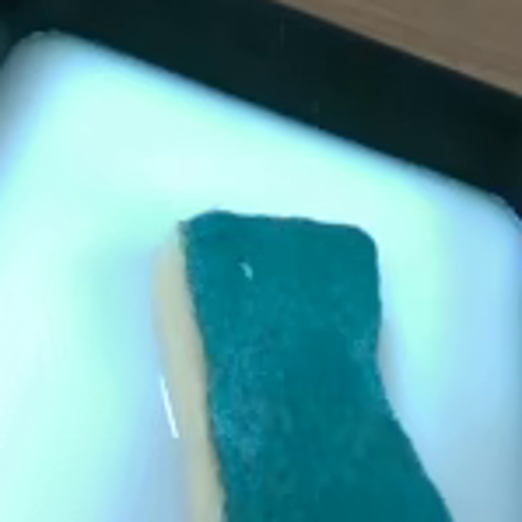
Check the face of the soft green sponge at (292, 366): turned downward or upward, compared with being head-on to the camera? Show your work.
Normal (right, down, forward): [0.34, -0.62, -0.71]
Result: up
